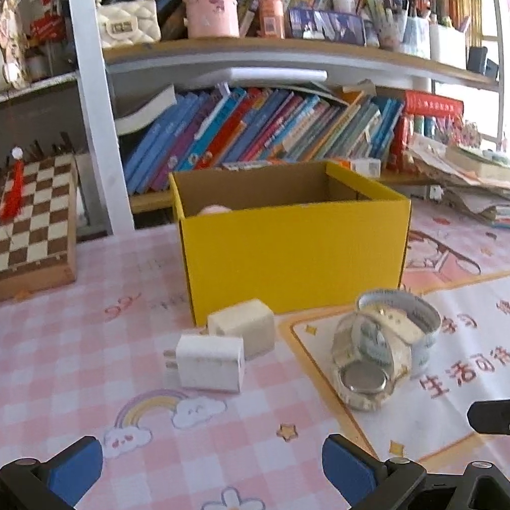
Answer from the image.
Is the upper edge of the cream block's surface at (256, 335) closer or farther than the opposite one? Closer.
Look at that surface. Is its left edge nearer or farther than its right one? Nearer.
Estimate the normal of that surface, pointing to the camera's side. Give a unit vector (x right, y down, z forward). x=0.53, y=0.27, z=-0.80
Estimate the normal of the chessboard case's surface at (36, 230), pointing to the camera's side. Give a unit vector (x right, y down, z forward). x=0.10, y=-0.65, z=-0.76
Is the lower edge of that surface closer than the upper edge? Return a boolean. True
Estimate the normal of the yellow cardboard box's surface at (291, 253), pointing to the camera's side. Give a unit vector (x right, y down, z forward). x=0.24, y=0.41, z=-0.88
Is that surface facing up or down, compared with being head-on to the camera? Down.
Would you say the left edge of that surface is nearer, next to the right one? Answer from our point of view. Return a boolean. True
